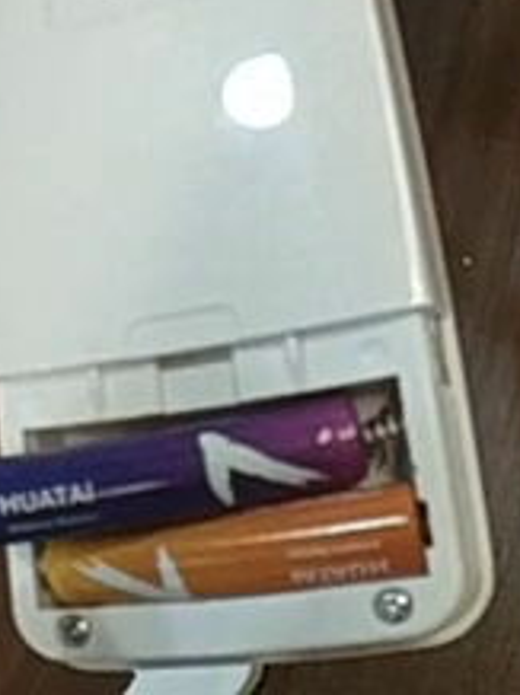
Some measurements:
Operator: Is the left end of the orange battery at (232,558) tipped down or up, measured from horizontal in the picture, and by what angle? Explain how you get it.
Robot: Ends: left (40,580); right (421,526)
Result: 8° down
